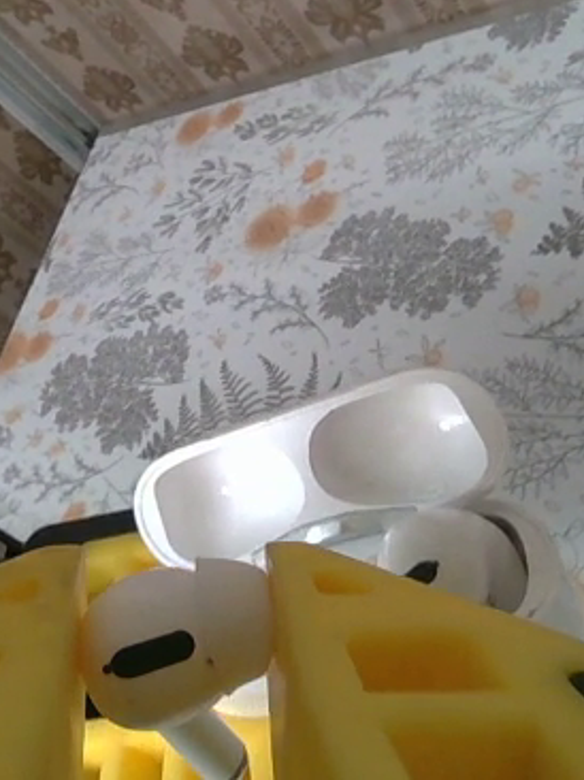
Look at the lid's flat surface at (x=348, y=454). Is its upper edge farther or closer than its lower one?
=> Closer.
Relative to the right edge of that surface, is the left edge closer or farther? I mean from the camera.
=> Farther.
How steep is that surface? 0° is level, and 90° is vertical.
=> 45°.
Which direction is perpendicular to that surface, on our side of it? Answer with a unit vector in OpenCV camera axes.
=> [-0.19, 0.22, -0.96]
